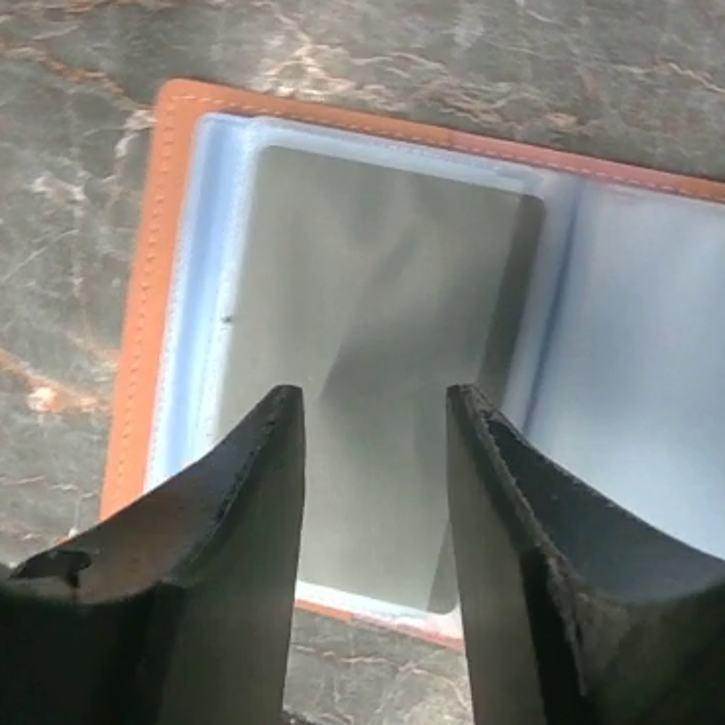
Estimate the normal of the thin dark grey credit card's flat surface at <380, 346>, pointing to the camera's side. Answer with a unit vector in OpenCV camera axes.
[-0.19, 0.30, -0.93]
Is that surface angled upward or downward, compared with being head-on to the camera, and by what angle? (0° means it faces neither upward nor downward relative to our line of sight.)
17 deg down
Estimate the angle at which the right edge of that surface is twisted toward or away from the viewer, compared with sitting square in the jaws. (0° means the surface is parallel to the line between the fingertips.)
9 deg toward
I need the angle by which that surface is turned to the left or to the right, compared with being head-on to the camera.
10 deg left
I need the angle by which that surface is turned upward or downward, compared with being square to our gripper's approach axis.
37 deg up
